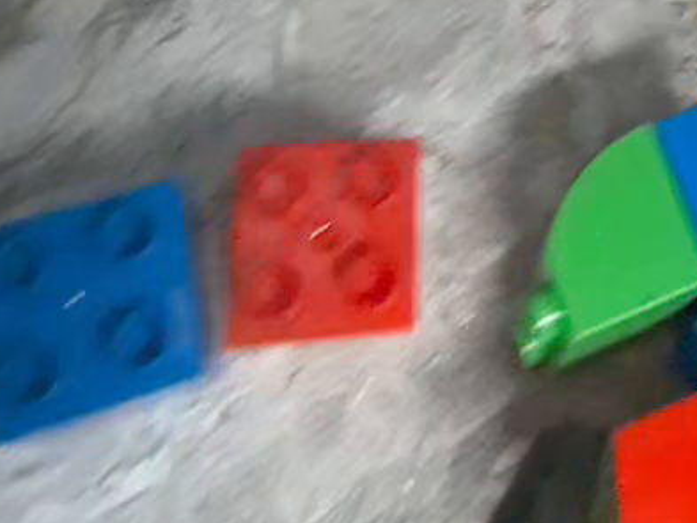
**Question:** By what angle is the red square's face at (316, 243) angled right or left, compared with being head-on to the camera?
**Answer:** 2 degrees left

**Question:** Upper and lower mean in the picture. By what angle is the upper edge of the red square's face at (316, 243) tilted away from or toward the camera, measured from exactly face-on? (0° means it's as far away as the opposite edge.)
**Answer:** 7 degrees away

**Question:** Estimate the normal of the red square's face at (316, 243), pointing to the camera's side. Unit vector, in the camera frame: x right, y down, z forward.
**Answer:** (-0.01, -0.10, -0.99)

